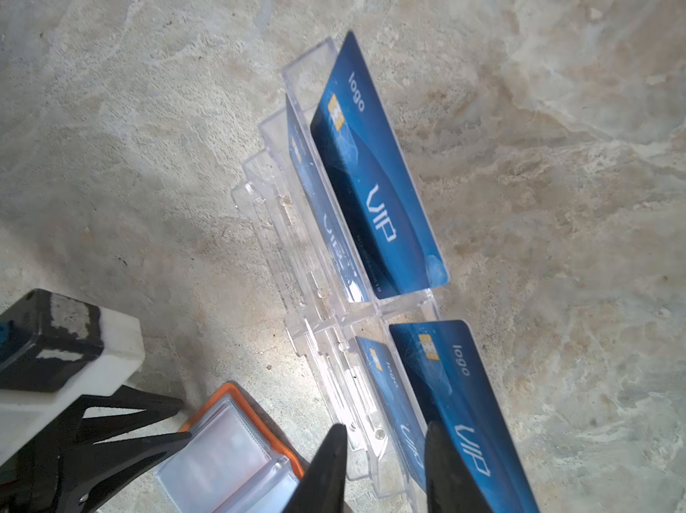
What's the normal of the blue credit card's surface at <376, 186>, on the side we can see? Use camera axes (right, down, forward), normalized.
x=-0.87, y=0.31, z=-0.39
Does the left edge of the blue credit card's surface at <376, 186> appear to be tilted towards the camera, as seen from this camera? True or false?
False
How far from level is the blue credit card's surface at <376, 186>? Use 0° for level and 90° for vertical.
53 degrees
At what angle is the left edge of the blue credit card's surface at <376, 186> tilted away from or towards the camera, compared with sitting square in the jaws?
Away by 55 degrees
